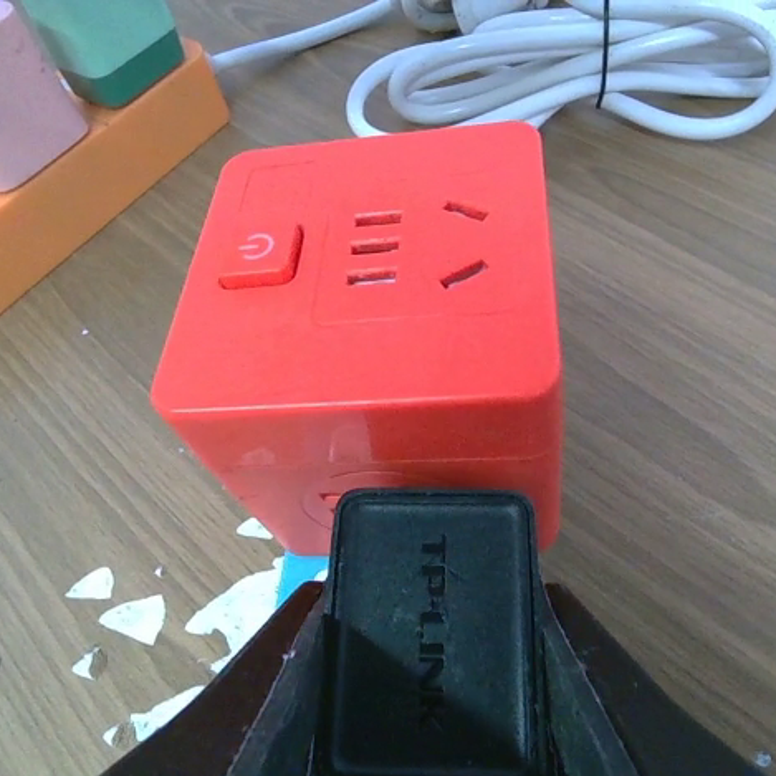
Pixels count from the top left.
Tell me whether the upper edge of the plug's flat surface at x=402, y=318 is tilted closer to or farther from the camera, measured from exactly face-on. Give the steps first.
Normal (right, down, forward): x=-0.14, y=-0.52, z=-0.84
Result: Farther.
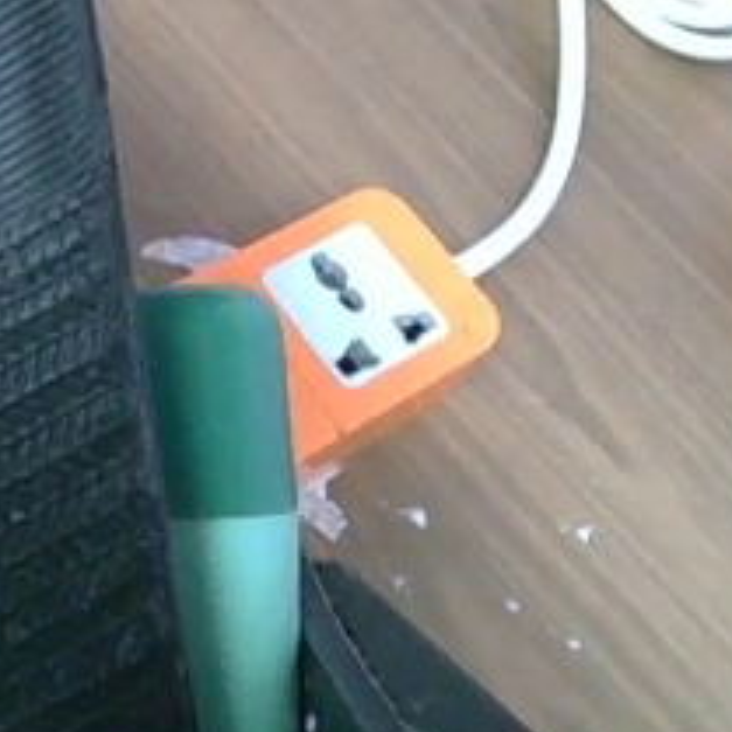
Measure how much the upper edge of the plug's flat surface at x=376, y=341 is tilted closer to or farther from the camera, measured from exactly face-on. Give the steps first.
Normal (right, down, forward): x=0.37, y=-0.43, z=-0.82
Result: Farther by 29°.
